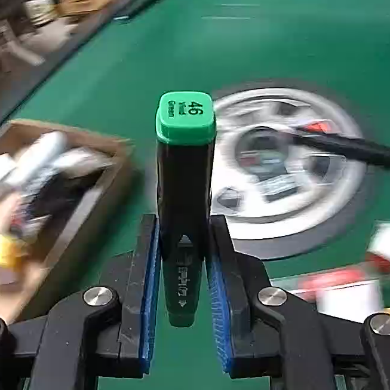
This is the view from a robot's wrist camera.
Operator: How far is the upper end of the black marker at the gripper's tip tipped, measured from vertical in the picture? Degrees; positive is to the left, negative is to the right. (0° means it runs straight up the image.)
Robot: -1
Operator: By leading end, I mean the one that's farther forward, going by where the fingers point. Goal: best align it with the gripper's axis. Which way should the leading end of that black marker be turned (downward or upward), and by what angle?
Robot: turn it up by 71 degrees
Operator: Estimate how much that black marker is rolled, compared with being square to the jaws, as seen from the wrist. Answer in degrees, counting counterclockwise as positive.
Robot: 0
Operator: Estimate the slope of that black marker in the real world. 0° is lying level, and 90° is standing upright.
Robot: 72 degrees
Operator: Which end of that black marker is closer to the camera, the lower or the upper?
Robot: upper
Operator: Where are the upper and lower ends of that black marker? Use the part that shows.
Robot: column 187, row 91 and column 181, row 327
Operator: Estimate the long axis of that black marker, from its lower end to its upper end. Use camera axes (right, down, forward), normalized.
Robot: x=0.03, y=-0.72, z=-0.69
